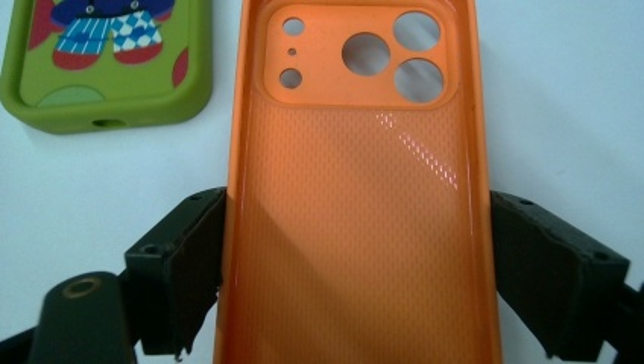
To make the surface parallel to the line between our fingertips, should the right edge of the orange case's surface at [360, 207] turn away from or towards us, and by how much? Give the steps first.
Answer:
Normal (right, down, forward): (-0.02, -0.21, -0.98)
Line between the fingertips: (1.00, 0.01, 0.01)
Result: Turn it away from us by 1 degree
